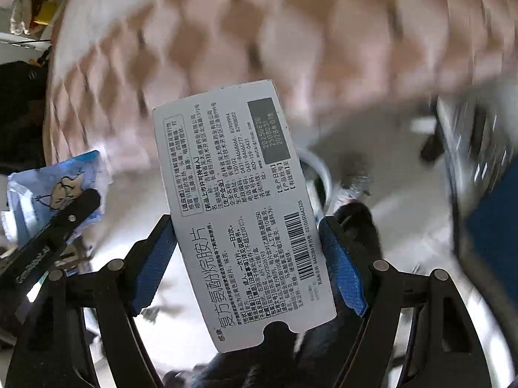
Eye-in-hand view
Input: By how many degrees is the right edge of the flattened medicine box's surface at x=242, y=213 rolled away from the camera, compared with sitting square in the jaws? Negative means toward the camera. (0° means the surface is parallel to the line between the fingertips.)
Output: 2
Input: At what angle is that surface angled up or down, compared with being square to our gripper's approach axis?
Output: 27° up
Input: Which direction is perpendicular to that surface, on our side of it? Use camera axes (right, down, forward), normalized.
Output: [0.09, -0.06, -0.99]
